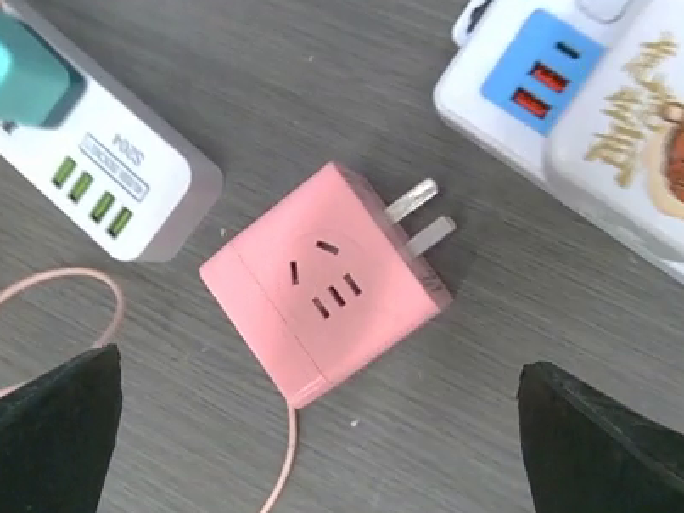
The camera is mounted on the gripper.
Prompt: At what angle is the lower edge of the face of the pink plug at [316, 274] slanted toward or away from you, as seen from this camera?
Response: away from me by 2°

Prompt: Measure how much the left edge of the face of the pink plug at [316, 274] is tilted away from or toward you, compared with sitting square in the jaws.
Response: away from me by 14°

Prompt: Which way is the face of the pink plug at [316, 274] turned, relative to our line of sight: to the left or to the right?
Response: to the left

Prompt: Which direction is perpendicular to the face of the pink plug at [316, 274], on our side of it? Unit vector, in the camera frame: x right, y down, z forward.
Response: [-0.23, 0.01, -0.97]

